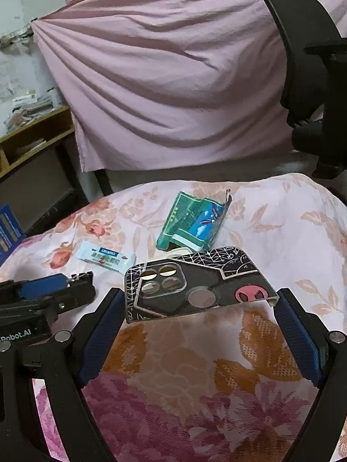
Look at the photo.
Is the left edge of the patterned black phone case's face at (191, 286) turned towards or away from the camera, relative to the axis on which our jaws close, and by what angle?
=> 6° away from the camera
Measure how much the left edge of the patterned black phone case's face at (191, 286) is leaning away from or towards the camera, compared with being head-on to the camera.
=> 9° away from the camera
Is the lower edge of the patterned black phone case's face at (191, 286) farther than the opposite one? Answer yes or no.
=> no
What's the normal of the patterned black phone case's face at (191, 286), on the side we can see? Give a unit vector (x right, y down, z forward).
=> (-0.17, -0.82, -0.55)
